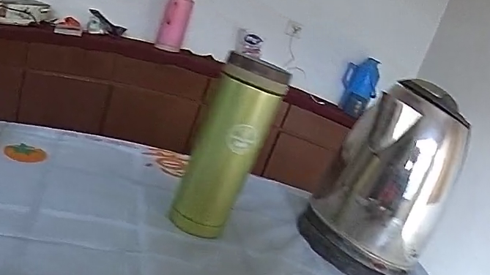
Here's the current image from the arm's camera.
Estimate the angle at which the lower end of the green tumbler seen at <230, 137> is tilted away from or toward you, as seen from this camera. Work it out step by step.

Ends: lower <193, 236>; upper <268, 39>
Axis, upper to lower (right, down, forward): (-0.36, 0.91, 0.22)
Result: away by 14 deg

